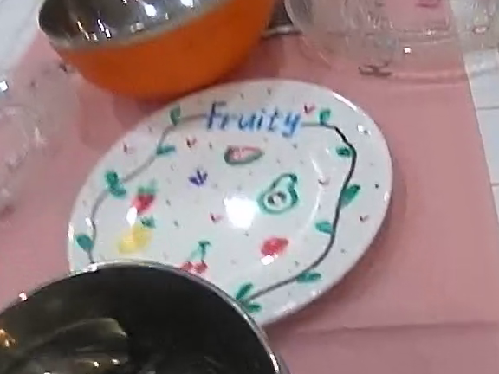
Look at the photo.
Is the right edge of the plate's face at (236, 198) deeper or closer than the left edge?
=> closer
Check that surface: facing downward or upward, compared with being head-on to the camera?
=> up
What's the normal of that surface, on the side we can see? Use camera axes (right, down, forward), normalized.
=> [-0.29, -0.65, -0.71]
